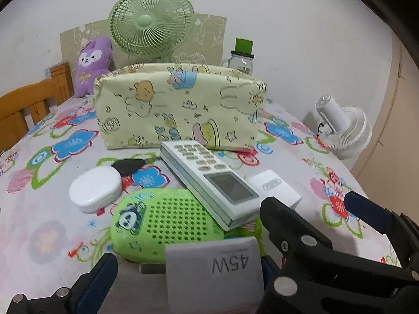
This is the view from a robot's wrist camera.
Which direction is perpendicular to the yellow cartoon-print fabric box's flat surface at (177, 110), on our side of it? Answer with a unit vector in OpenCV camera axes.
(0.08, 0.59, -0.80)
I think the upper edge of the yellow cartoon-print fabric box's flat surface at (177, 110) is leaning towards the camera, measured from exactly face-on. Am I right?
yes
